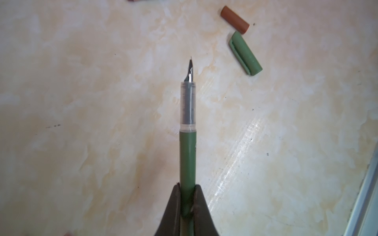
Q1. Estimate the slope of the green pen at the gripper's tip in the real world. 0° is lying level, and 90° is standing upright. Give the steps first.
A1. Ends: lower column 186, row 235; upper column 189, row 58
Axis, upper to lower (right, down, forward): (-0.01, 1.00, -0.03)
Up: (0.11, -0.12, -0.99)
Result: 5°

